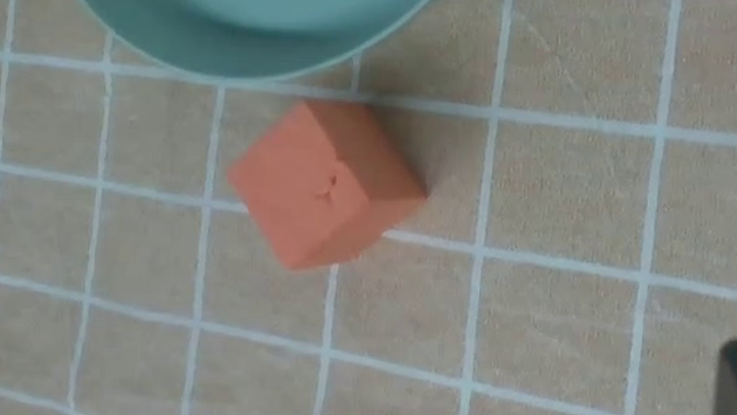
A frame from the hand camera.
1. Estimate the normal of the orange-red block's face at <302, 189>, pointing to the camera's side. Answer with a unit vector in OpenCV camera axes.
[-0.49, 0.06, -0.87]
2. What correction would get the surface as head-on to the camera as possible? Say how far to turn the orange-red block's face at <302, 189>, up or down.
turn it up by 3 degrees
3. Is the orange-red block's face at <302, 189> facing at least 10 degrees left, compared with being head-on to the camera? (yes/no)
yes
